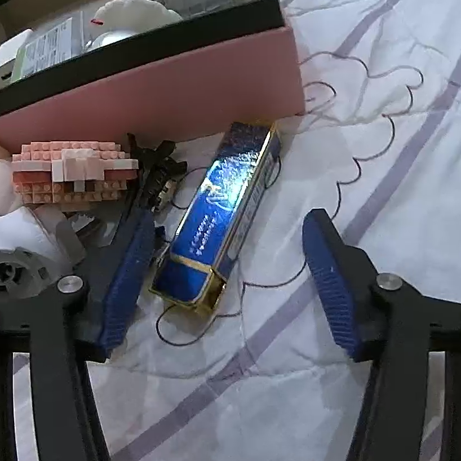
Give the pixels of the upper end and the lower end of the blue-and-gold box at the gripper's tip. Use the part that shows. (261, 119) and (178, 305)
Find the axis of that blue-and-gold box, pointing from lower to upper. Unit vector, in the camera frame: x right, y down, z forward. (0.37, -0.88, 0.30)
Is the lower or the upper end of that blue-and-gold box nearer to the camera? Lower.
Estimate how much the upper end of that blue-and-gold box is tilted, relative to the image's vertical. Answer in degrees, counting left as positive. -24
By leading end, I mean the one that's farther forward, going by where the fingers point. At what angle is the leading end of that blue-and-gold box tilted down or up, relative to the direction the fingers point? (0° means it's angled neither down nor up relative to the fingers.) 40 deg up.
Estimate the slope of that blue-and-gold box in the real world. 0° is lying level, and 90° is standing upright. 1 deg.
